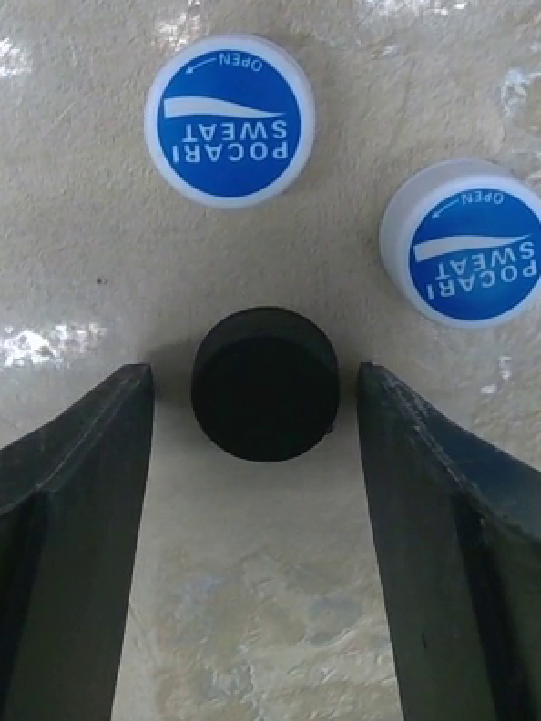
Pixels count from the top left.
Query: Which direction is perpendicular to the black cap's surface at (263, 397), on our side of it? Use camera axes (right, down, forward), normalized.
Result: x=-0.04, y=0.40, z=-0.92
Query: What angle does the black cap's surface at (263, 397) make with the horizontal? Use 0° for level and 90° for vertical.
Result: 1°
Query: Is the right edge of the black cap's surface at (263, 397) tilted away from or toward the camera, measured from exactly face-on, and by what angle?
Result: toward by 3°
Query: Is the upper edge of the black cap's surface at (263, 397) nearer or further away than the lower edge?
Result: nearer
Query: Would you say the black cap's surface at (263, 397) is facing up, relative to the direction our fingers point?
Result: yes
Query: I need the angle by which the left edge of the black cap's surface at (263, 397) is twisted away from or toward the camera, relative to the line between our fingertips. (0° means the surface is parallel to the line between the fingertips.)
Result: away by 3°
